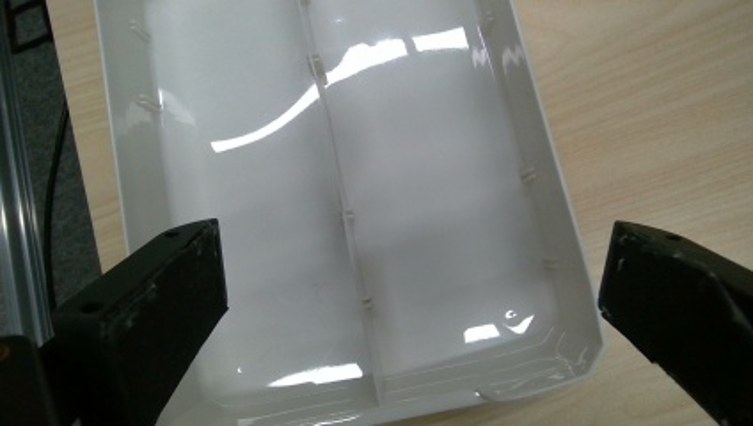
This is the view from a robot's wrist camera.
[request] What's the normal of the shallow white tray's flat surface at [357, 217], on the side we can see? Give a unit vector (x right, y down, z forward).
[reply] [-0.06, -0.11, -0.99]
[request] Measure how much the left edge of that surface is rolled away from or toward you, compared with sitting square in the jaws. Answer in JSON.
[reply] {"direction": "away", "degrees": 4}
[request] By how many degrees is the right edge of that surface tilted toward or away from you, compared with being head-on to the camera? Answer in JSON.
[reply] {"direction": "toward", "degrees": 6}
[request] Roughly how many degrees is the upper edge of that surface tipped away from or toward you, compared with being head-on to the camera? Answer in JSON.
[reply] {"direction": "away", "degrees": 6}
